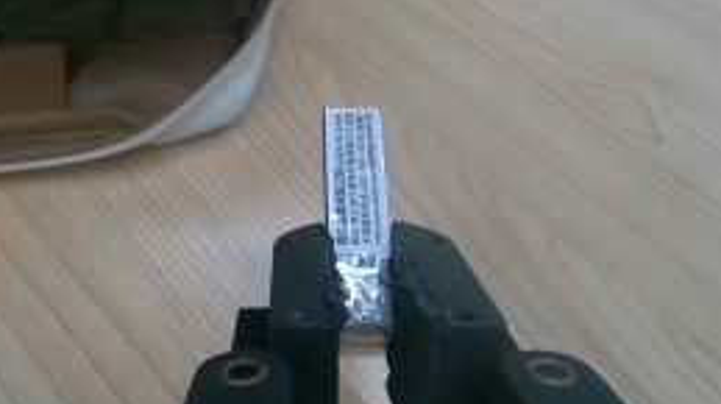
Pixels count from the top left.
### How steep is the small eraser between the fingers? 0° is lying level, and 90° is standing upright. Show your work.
Ends: upper (349, 105); lower (370, 333)
Axis, lower to upper (right, down, forward): x=-0.09, y=-0.89, z=0.45
Up: x=0.03, y=-0.54, z=-0.84
Result: 6 degrees.

